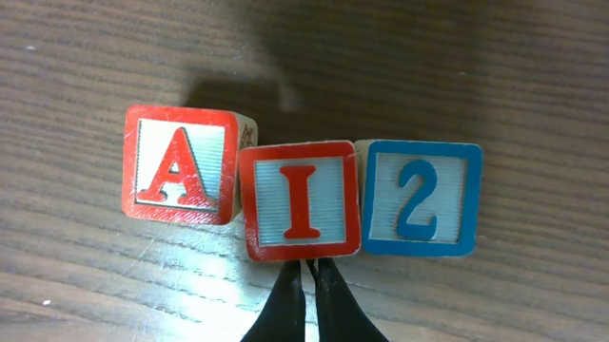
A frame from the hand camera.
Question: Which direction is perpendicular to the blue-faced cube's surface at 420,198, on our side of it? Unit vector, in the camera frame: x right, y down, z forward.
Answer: [-0.01, 0.08, -1.00]

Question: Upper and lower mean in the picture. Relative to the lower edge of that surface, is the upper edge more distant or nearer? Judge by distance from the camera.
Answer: nearer

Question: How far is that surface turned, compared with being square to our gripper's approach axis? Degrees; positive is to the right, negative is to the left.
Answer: -1

